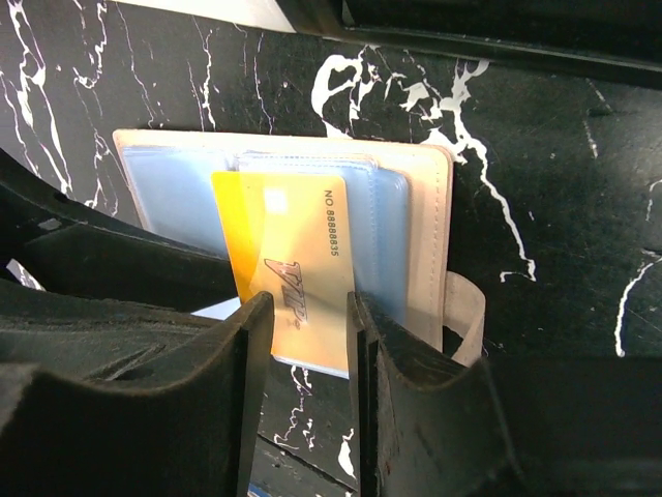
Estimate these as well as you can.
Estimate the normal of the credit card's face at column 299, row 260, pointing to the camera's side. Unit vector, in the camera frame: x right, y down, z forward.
[-0.39, 0.45, -0.80]
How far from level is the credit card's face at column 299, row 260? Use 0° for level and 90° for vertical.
9°
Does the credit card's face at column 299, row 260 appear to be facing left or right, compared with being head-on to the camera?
Left
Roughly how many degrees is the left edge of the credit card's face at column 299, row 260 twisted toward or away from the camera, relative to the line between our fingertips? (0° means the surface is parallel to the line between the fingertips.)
24° away
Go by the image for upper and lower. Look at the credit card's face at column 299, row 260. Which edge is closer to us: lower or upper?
Upper
